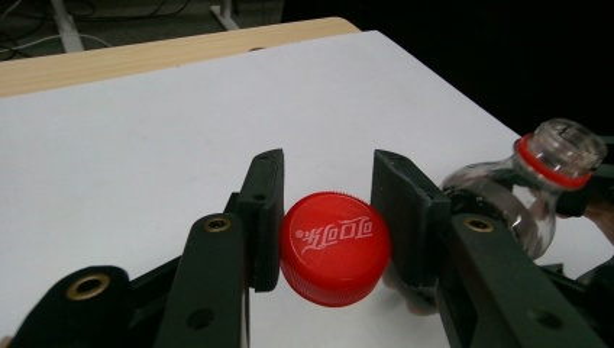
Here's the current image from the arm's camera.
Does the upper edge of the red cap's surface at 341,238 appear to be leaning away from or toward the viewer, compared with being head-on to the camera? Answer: Away from the viewer.
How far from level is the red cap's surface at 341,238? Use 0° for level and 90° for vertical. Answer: 10°.
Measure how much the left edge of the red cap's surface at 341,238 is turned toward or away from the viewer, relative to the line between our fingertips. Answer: 3° toward the viewer.
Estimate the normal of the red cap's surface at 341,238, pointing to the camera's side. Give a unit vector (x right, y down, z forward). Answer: (0.06, -0.61, -0.79)
